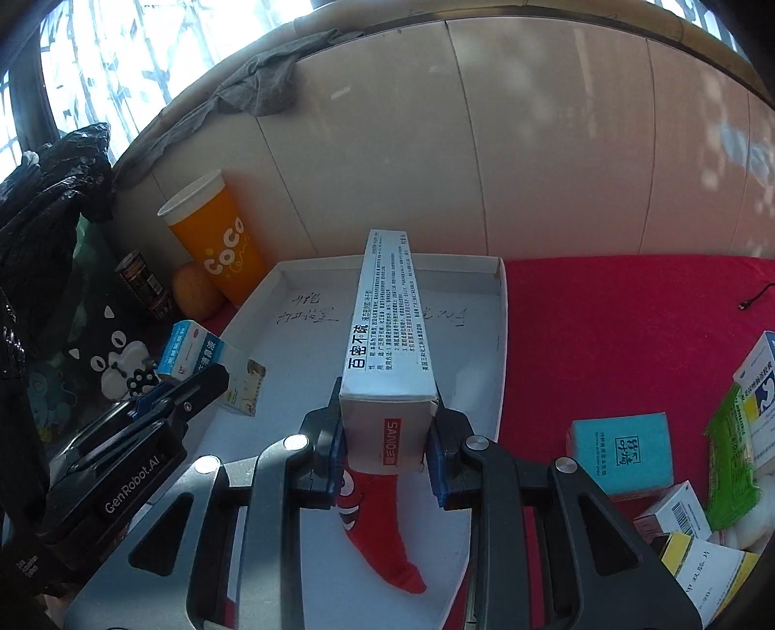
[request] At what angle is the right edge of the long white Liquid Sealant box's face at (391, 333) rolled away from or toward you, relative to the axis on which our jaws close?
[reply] 1° away
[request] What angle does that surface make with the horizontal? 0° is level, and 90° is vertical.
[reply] 20°
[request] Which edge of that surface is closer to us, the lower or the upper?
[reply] lower
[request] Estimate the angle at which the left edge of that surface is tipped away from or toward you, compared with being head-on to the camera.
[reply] 4° toward
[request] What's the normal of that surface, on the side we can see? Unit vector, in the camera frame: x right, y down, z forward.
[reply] x=0.03, y=-0.84, z=-0.54
